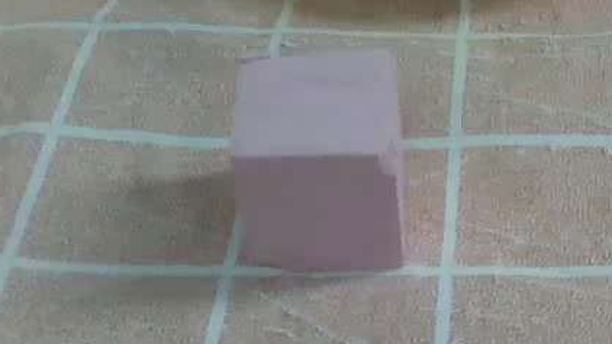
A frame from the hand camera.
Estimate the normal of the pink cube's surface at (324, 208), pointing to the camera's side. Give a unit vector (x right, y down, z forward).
[-0.10, 0.69, -0.71]
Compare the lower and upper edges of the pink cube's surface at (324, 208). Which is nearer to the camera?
Upper
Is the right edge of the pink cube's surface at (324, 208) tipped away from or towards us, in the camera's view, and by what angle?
7 degrees towards
